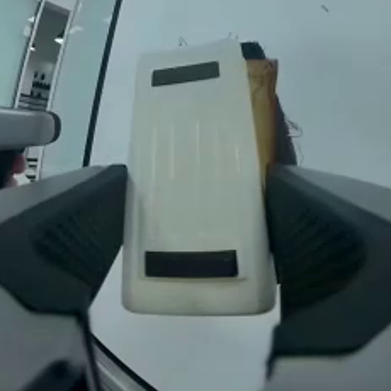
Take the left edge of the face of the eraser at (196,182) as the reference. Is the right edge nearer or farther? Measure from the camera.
nearer
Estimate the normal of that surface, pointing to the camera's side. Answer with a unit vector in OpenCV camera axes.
[-0.17, 0.03, -0.98]
